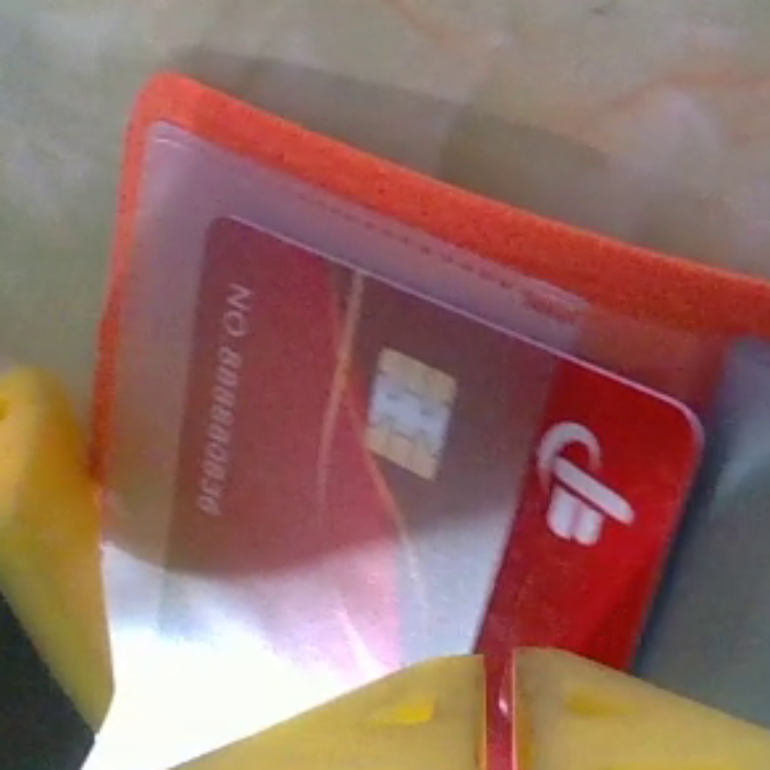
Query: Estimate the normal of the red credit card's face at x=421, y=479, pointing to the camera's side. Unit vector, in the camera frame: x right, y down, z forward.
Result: [-0.53, 0.29, -0.79]
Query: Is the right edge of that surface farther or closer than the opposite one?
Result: closer
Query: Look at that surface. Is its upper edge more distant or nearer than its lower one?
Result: nearer
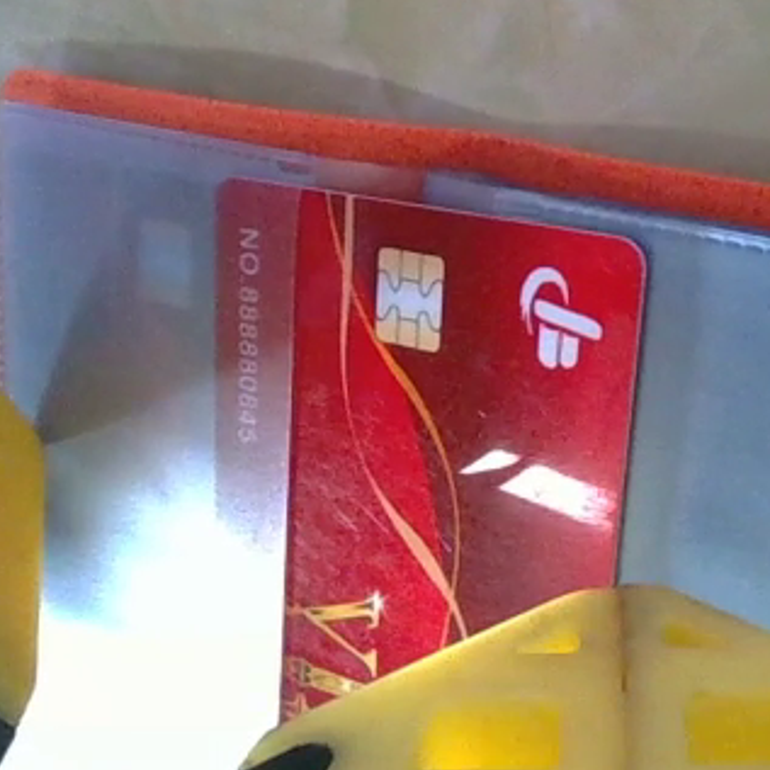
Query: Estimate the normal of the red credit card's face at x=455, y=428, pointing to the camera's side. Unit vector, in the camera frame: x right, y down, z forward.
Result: [-0.54, 0.29, -0.79]
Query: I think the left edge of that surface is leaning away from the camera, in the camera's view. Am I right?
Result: yes
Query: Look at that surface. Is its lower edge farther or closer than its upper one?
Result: farther
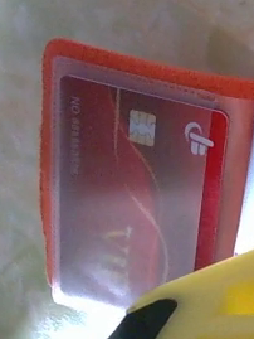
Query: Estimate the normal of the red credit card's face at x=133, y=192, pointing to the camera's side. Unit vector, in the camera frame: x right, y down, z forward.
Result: [-0.56, 0.45, -0.70]
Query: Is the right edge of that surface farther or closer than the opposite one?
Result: closer
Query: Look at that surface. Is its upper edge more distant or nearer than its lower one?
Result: nearer
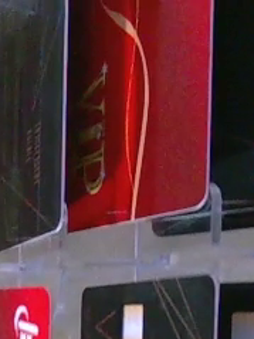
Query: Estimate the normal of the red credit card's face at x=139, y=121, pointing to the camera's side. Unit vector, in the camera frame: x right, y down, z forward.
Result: [-0.71, -0.18, -0.68]
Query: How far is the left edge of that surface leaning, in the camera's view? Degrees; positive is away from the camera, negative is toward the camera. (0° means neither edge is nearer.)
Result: 46
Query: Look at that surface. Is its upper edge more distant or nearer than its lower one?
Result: more distant
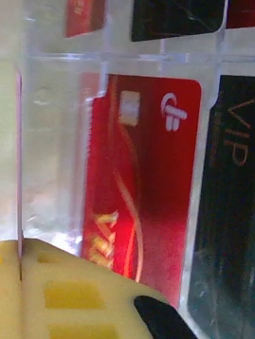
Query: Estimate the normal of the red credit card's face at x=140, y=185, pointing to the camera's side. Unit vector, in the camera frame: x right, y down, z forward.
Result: [-0.73, 0.13, -0.68]
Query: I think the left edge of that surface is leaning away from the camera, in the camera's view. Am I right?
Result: yes
